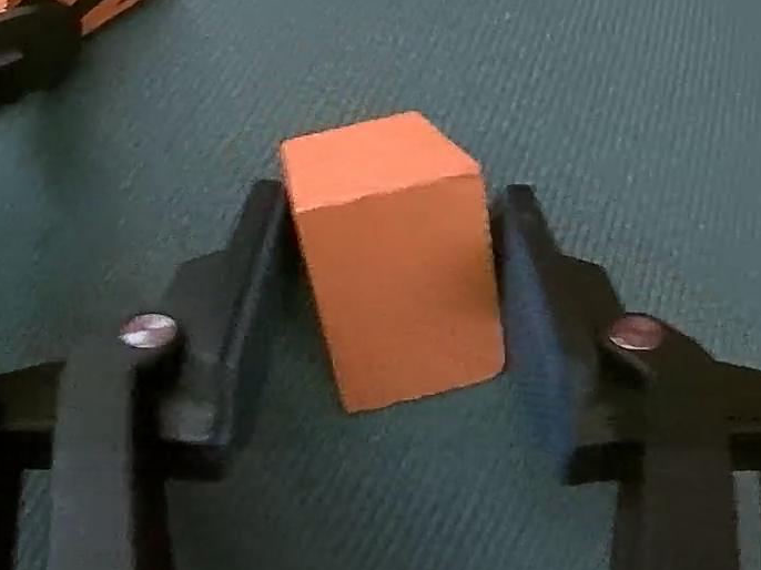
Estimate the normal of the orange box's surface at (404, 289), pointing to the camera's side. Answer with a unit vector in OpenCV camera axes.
x=0.14, y=0.37, z=-0.92
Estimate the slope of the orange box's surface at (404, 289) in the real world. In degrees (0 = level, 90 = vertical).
41°.
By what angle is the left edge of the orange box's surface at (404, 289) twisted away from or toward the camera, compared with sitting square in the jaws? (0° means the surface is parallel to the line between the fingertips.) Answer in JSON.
{"direction": "toward", "degrees": 8}
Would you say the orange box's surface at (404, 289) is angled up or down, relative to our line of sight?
Down.
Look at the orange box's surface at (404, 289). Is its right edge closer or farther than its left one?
Farther.
